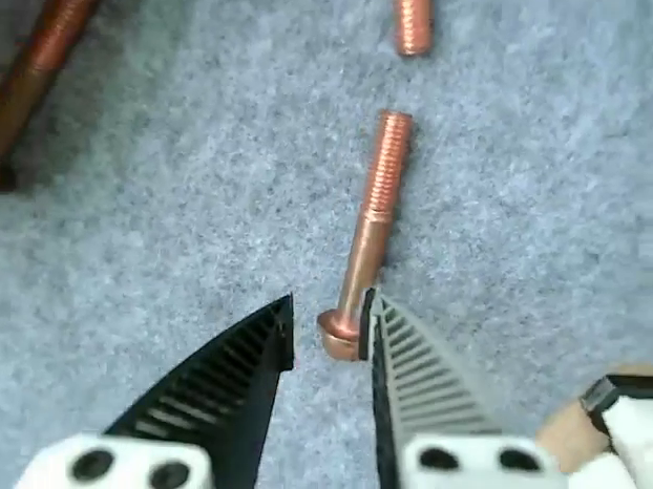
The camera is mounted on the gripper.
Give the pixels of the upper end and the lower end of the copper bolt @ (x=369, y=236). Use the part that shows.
(x=405, y=113) and (x=333, y=357)
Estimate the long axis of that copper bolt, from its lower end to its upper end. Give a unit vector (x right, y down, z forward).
x=0.23, y=-0.89, z=-0.39
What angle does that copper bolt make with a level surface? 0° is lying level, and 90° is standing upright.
1°
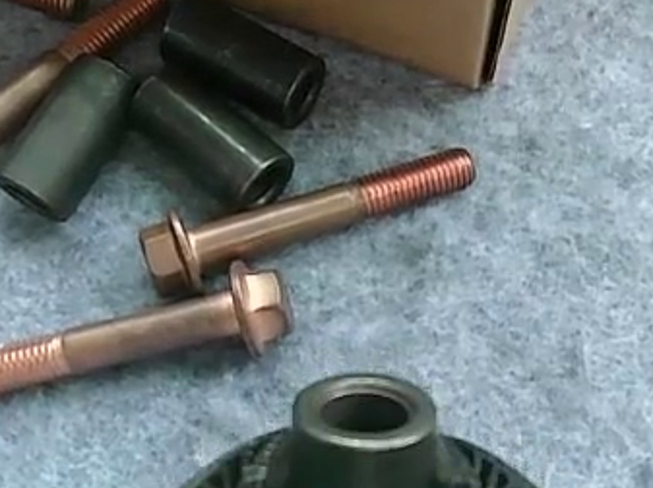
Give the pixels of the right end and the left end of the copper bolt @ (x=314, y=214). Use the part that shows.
(x=473, y=162) and (x=147, y=268)
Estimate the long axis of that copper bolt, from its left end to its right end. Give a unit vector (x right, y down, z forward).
x=0.93, y=-0.32, z=0.19
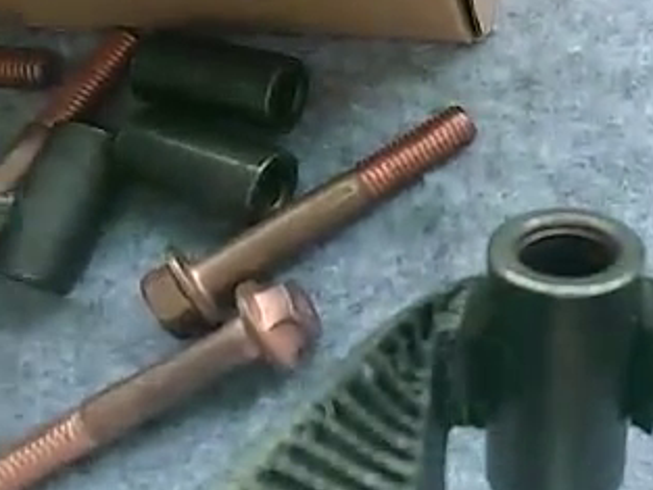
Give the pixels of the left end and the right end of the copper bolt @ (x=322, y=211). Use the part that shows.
(x=155, y=316) and (x=470, y=117)
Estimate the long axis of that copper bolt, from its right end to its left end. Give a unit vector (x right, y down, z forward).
x=-0.83, y=0.55, z=-0.04
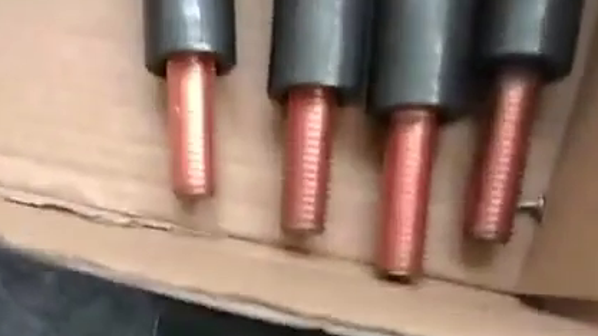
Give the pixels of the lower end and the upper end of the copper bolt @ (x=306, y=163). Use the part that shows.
(x=302, y=236) and (x=309, y=86)
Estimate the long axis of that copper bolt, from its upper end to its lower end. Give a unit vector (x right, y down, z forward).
x=-0.04, y=1.00, z=-0.08
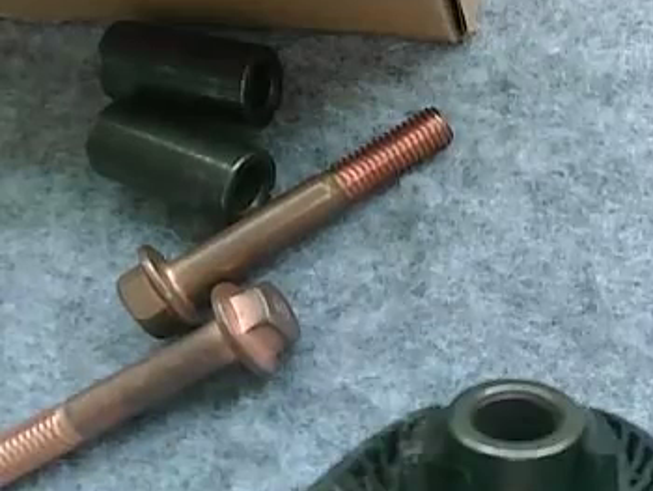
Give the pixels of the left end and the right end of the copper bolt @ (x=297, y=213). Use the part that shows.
(x=130, y=312) and (x=447, y=123)
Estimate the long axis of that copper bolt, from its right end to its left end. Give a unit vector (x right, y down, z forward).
x=-0.84, y=0.54, z=-0.02
